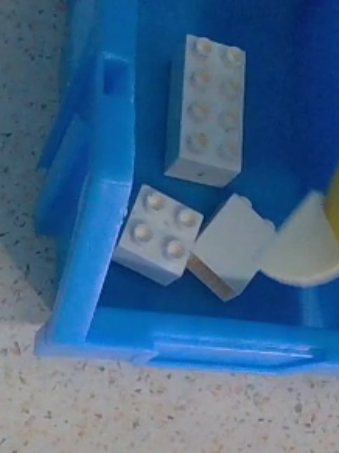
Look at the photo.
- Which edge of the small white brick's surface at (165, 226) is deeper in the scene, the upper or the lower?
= Upper.
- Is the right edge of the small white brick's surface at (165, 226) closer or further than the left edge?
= Further.
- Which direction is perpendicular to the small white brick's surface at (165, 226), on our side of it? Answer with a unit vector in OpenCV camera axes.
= x=0.38, y=-0.25, z=-0.89
